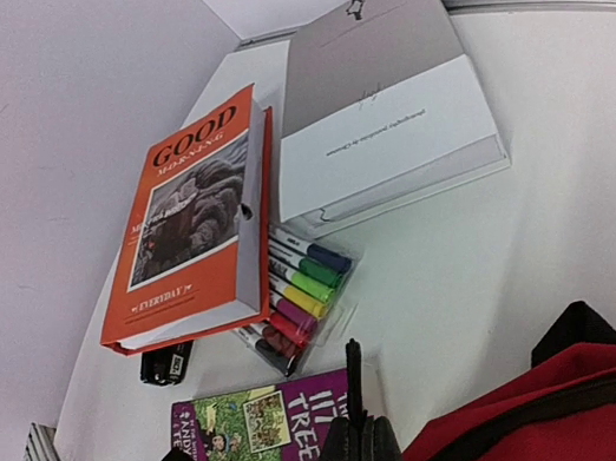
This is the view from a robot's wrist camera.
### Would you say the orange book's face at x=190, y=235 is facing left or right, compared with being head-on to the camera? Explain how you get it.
Normal (right, down, forward): x=-0.53, y=-0.51, z=-0.68
Result: left

